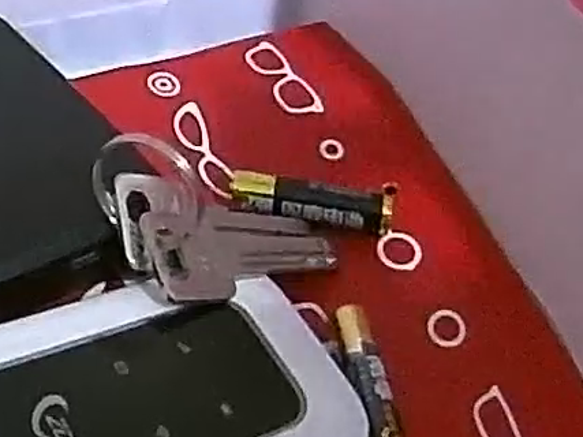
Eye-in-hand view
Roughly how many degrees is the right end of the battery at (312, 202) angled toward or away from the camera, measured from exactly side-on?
Toward by 1°
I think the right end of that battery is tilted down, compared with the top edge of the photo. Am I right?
Yes
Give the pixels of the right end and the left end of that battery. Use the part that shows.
(394, 218) and (230, 187)
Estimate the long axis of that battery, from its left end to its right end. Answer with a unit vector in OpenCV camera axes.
(0.99, 0.17, -0.03)
